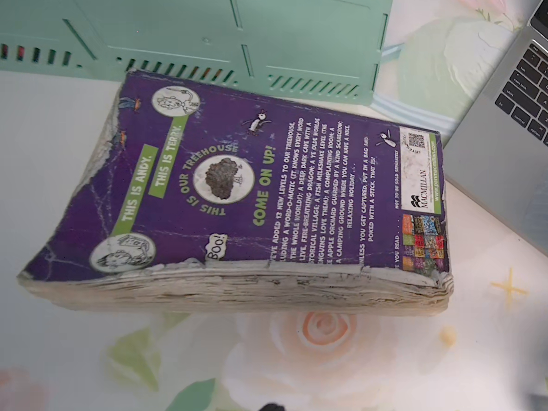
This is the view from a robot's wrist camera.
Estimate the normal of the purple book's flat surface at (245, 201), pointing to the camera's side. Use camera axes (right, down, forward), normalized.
x=-0.11, y=-0.44, z=-0.89
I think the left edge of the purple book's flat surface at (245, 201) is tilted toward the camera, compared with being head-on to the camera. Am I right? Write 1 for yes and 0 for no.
0
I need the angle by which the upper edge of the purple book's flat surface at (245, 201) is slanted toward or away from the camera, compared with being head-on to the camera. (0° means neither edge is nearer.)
Away by 27°
